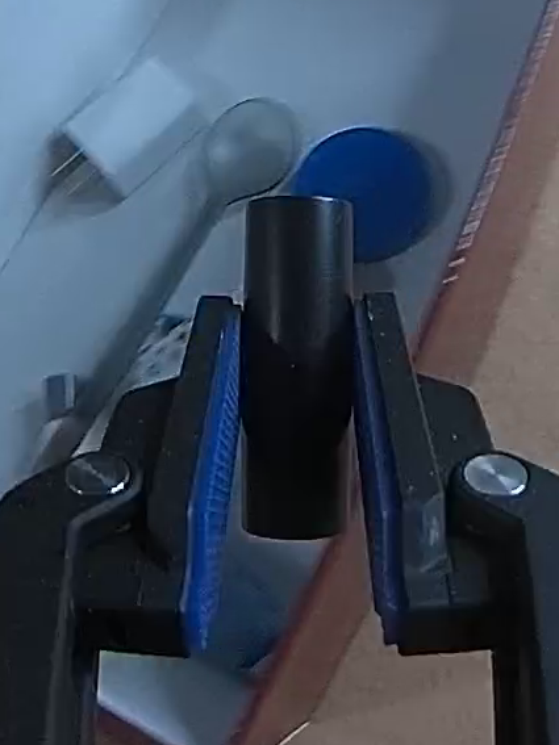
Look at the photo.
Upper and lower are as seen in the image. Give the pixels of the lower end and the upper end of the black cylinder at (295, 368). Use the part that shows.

(291, 539) and (300, 196)

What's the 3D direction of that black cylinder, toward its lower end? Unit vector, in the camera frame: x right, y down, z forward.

[-0.02, 0.99, 0.10]

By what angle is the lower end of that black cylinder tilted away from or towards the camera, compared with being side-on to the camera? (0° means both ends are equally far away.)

6 degrees away from the camera.

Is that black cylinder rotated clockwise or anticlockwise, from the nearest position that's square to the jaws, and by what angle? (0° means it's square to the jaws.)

1 degree clockwise.

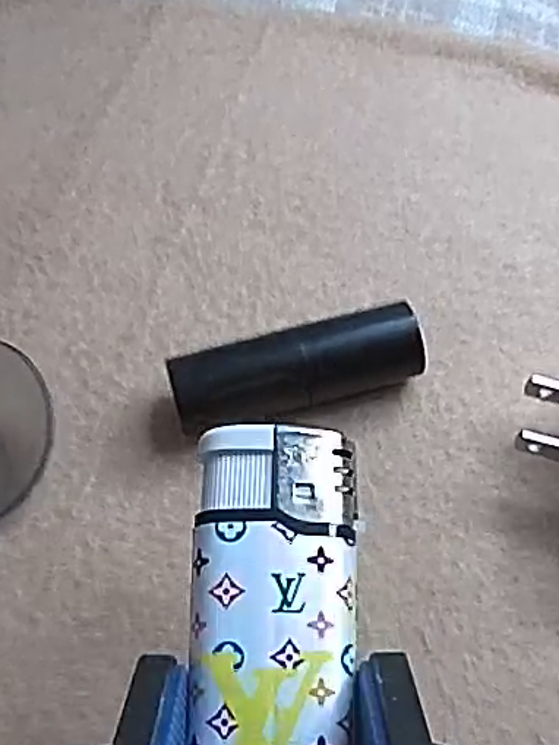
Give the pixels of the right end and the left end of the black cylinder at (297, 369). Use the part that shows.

(422, 337) and (173, 401)

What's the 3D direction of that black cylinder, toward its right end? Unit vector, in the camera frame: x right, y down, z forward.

[0.96, -0.25, 0.10]

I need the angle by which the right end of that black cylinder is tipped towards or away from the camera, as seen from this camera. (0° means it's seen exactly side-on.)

7 degrees away from the camera.

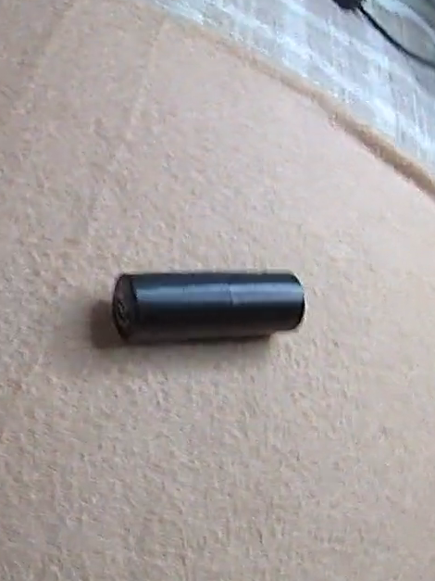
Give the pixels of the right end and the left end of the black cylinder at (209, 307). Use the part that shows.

(304, 303) and (112, 313)

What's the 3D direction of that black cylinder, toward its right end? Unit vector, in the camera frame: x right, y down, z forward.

[0.89, -0.06, 0.45]

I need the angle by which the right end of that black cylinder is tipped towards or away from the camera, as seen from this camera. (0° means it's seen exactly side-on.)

27 degrees away from the camera.

